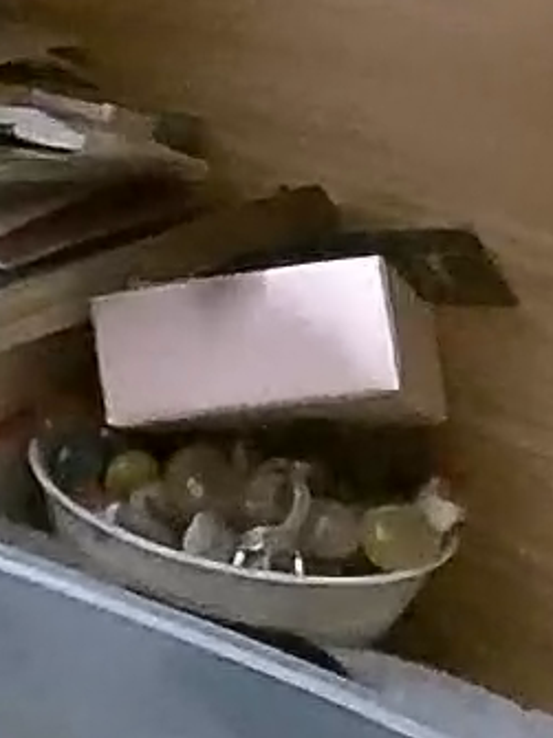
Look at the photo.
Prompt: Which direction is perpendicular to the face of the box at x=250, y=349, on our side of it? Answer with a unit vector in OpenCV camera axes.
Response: (-0.27, -0.03, -0.96)

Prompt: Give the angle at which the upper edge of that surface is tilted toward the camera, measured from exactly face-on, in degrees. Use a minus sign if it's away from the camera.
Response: -3

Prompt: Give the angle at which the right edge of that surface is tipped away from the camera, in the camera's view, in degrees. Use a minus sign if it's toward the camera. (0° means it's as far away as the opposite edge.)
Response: -17

